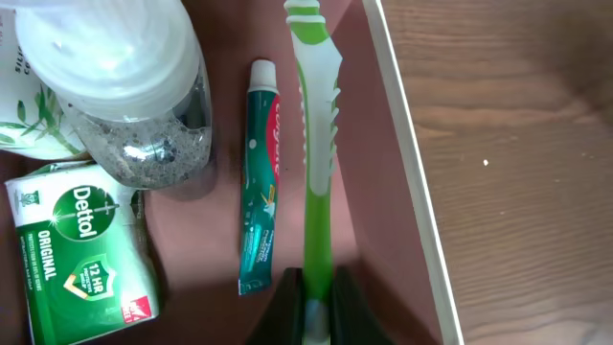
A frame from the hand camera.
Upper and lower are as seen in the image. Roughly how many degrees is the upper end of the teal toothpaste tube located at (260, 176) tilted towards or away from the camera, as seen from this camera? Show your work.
Ends: upper (264, 60); lower (256, 294)
Axis, lower to upper (right, down, forward): [0.02, -0.99, 0.11]
Result: 6 degrees away
